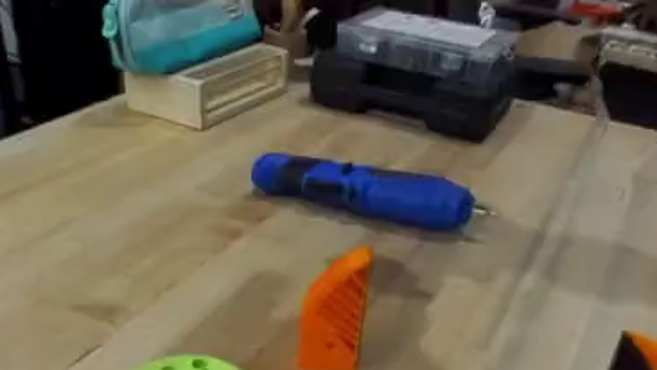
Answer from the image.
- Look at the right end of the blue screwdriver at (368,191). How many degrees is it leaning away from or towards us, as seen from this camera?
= Towards by 13°.
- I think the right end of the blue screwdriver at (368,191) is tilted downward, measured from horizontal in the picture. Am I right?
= Yep.
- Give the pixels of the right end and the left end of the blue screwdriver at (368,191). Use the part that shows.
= (486,218) and (253,165)
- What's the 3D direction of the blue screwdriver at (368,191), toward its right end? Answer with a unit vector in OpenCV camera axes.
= [0.94, 0.21, -0.27]
